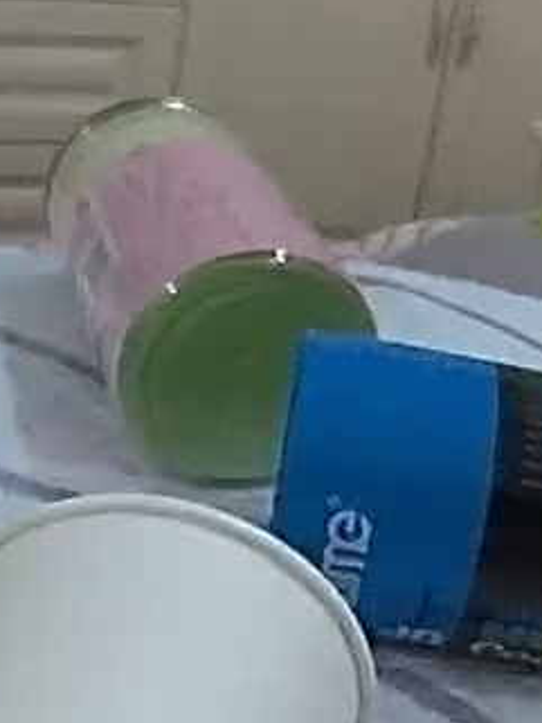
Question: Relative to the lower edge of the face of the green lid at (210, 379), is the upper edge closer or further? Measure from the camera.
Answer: closer

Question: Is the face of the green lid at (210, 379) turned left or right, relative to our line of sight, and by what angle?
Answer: right by 6 degrees

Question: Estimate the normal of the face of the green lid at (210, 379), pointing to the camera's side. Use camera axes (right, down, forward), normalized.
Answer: x=0.13, y=0.37, z=-0.92

